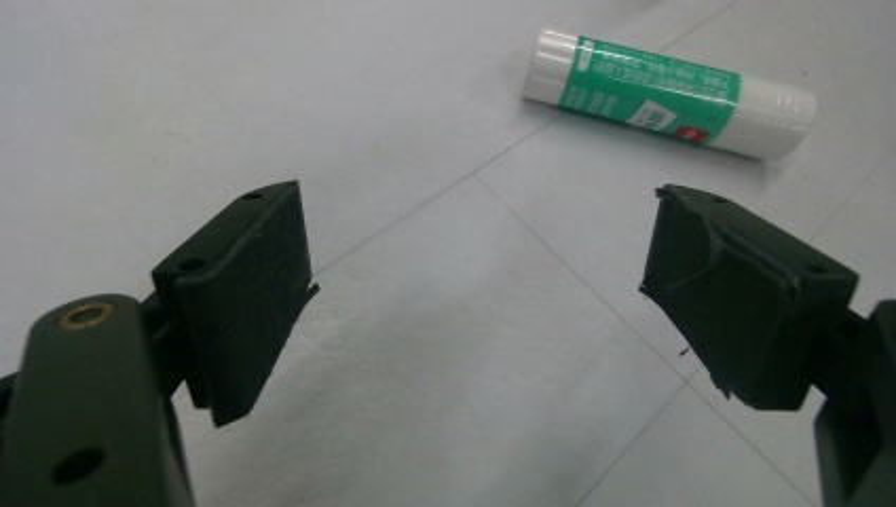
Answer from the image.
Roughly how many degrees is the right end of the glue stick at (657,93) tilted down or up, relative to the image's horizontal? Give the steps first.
Ends: right (807,130); left (530,62)
Result: 14 deg down
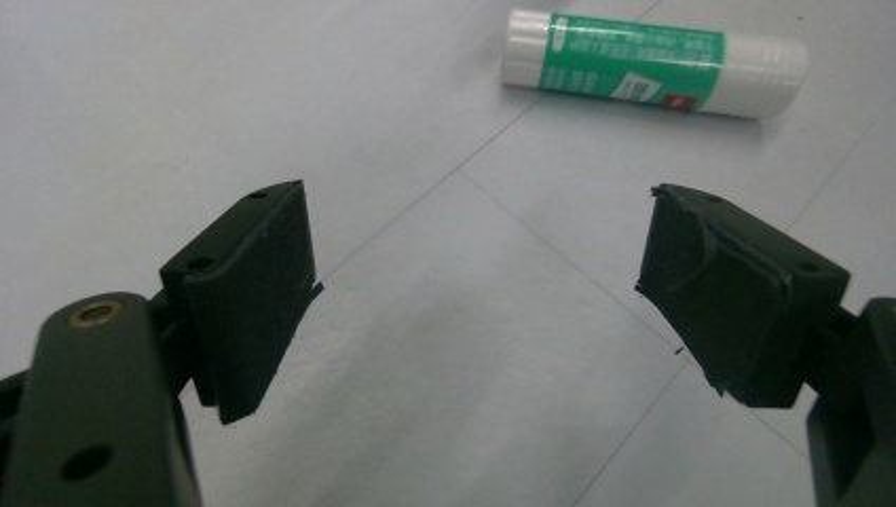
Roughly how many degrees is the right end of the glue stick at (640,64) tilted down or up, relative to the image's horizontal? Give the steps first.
Ends: right (800,82); left (505,49)
Result: 6 deg down
